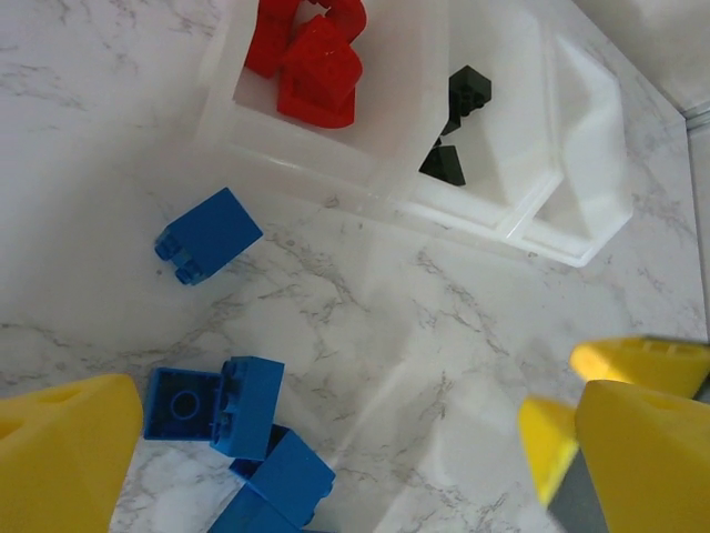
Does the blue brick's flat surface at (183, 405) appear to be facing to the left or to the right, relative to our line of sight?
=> To the right.
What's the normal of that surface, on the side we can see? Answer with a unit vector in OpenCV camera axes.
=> x=0.54, y=-0.18, z=-0.82
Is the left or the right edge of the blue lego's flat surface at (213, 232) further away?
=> The right edge.
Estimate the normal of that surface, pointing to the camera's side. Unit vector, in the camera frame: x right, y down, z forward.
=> x=0.56, y=-0.17, z=-0.81
